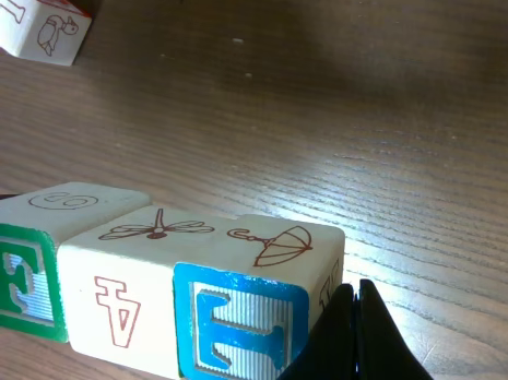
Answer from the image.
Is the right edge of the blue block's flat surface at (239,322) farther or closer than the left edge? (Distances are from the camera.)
closer

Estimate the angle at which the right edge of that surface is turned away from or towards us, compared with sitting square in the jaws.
10 degrees towards

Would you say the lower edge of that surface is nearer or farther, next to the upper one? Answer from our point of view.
farther

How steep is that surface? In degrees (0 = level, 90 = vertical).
2 degrees

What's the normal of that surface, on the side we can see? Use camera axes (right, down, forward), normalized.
[-0.42, 0.22, -0.88]

